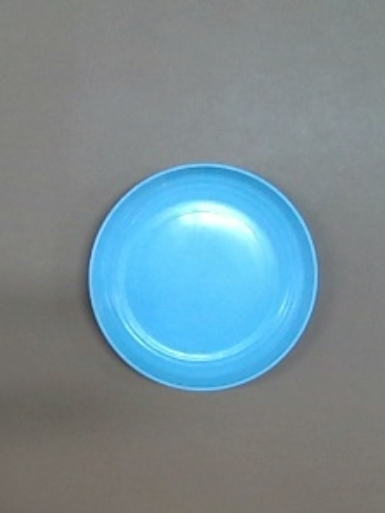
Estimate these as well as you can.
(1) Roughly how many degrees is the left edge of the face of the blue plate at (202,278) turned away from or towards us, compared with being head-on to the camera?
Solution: 3 degrees towards
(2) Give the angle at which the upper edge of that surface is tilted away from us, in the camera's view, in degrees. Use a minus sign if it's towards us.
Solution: -8
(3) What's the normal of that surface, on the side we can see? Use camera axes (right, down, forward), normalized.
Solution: x=0.03, y=0.10, z=-0.99
